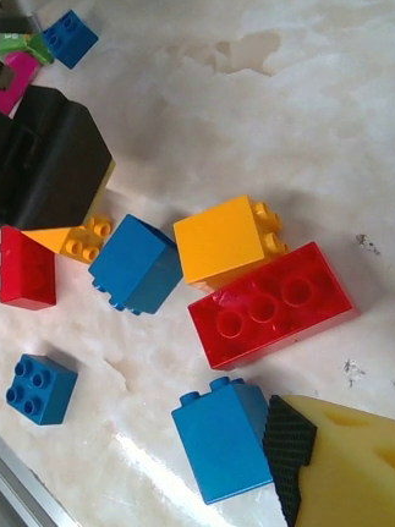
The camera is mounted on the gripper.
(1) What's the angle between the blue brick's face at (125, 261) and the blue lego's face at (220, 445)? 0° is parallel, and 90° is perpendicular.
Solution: 1 degree.
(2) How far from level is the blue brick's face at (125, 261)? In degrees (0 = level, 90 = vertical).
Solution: 1 degree.
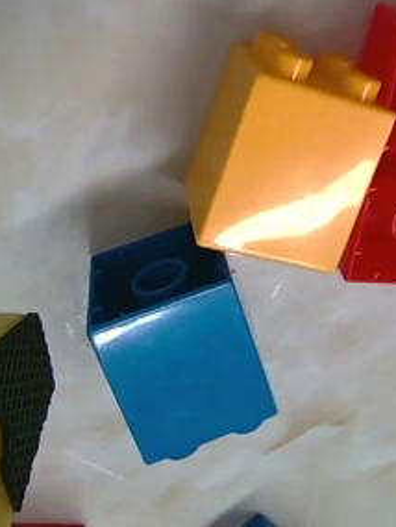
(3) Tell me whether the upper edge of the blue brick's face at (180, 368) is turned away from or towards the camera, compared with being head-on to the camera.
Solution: Towards.
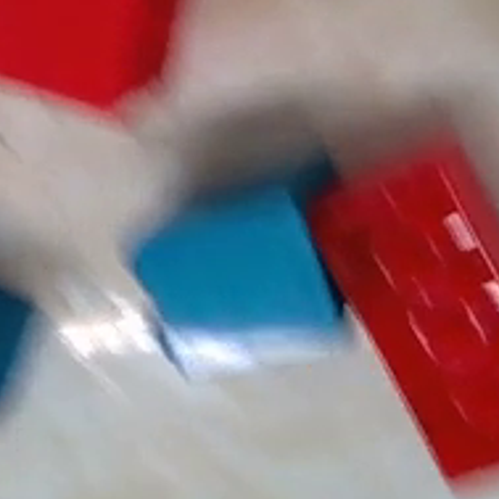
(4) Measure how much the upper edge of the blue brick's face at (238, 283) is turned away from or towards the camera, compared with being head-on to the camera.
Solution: 25 degrees towards.
